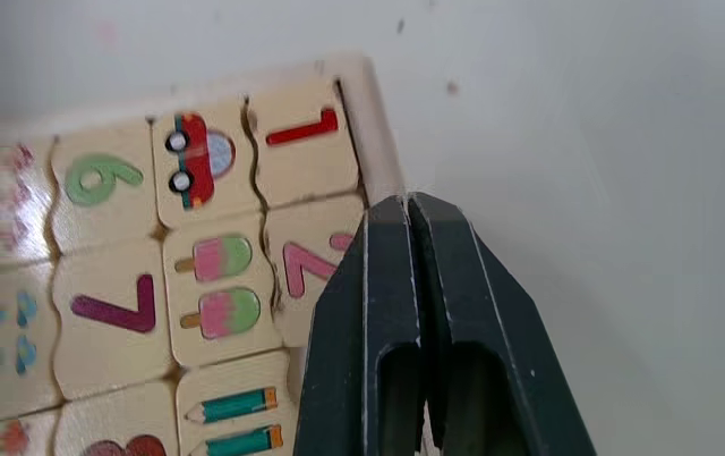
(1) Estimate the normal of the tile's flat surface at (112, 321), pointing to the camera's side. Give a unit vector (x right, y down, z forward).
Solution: (-0.02, -0.19, -0.98)
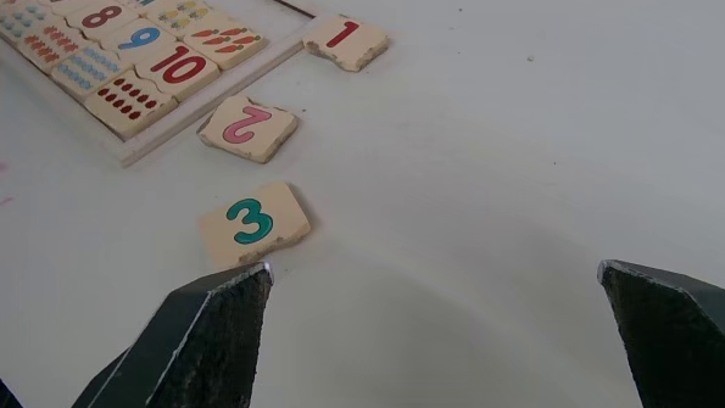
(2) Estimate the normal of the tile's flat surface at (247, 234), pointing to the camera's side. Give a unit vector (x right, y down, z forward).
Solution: (-0.14, -0.69, -0.71)
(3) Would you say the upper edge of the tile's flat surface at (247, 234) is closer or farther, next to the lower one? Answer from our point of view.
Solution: farther
